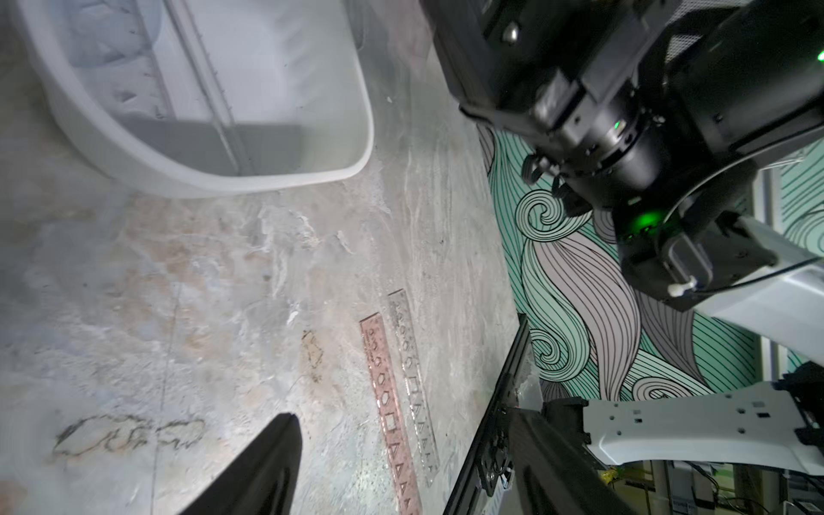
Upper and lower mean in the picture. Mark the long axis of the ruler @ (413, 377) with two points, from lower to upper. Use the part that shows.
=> (435, 484) and (395, 291)
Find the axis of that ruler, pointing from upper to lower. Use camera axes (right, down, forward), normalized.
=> [0.21, 0.98, 0.07]
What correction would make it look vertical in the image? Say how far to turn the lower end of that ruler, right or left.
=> turn it left by 12°
